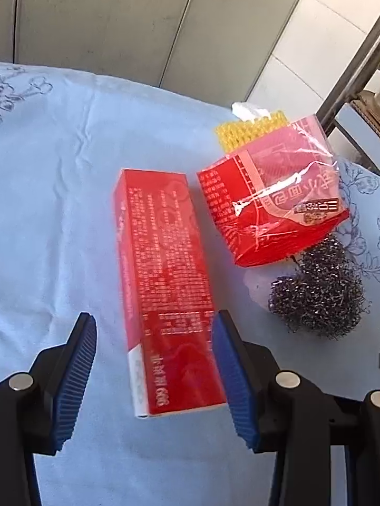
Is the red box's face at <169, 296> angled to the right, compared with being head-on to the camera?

Yes

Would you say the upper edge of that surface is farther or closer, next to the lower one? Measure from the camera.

Farther

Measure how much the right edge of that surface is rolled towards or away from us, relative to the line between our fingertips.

Away from us by 14°

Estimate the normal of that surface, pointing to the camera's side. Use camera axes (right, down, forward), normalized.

(0.33, -0.47, -0.82)

